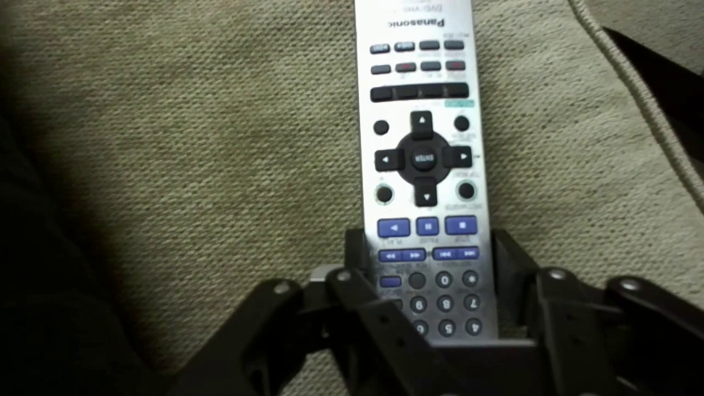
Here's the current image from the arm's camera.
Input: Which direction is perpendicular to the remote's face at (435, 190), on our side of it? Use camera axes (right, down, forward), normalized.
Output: (-0.04, -0.13, -0.99)
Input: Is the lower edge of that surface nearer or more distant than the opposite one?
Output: Nearer
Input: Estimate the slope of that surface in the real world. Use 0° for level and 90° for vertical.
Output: 3 deg
